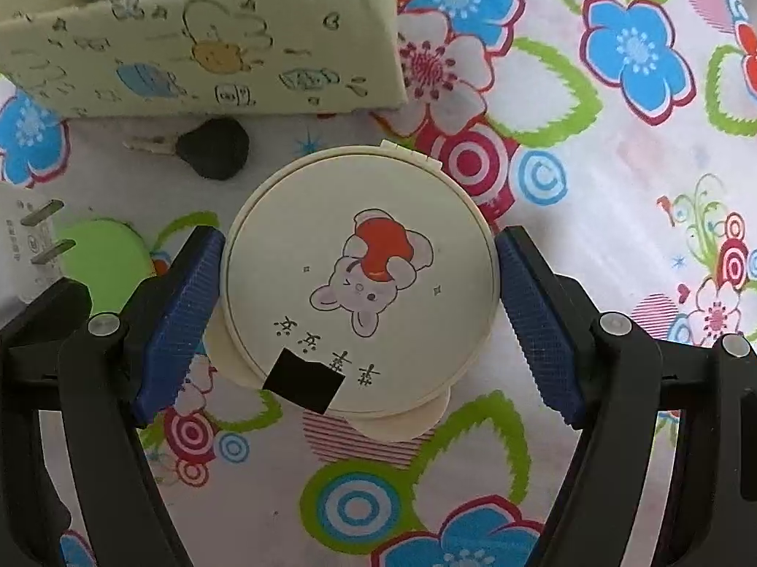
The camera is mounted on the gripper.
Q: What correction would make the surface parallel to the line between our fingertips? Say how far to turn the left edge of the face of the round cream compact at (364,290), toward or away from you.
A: Turn it toward me by 1°.
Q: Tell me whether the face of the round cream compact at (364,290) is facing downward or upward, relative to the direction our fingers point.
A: Up.
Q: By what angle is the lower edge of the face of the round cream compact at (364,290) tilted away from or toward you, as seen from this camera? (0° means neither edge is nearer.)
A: Away by 4°.
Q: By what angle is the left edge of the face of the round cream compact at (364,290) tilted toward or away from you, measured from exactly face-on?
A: 0°.
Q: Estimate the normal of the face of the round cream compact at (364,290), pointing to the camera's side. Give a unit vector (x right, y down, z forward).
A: [0.03, 0.06, -1.00]
